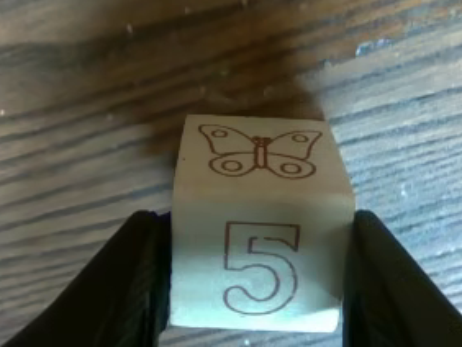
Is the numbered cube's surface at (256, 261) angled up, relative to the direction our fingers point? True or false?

true

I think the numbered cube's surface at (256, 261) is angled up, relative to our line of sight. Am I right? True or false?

false

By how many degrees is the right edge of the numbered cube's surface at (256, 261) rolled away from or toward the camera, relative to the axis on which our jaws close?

toward by 1°

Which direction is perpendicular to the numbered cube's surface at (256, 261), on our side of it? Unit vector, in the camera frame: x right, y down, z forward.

[-0.03, 0.43, -0.90]

